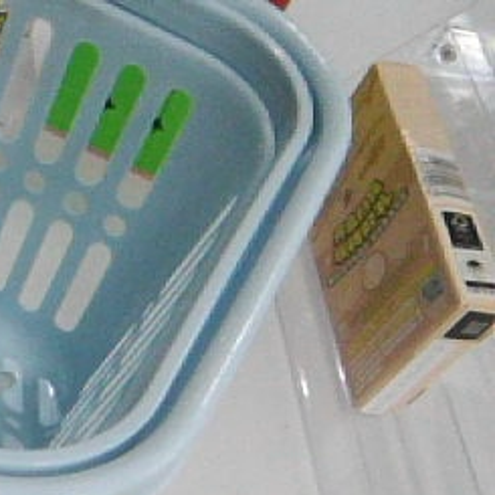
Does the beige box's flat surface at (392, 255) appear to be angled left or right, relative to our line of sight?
left

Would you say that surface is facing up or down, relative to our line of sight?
up

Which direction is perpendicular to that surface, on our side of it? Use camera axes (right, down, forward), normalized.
x=-0.89, y=-0.14, z=-0.44

